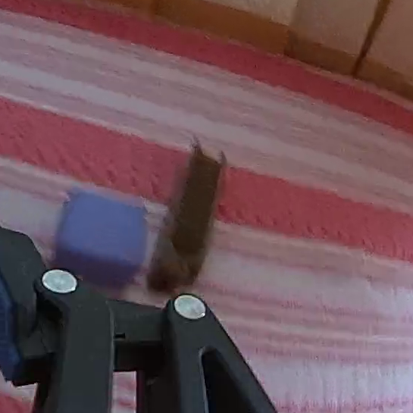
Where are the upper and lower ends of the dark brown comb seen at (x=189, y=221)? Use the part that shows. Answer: (x=208, y=145) and (x=165, y=294)
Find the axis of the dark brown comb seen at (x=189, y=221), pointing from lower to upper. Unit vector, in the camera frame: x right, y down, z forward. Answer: x=0.14, y=-0.64, z=0.76
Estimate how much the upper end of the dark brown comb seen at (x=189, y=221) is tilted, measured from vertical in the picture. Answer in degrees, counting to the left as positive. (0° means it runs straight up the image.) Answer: -16
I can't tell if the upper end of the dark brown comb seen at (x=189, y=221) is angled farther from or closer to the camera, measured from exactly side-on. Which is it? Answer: farther from the camera
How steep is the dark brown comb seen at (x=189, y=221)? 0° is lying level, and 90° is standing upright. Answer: 1 degree
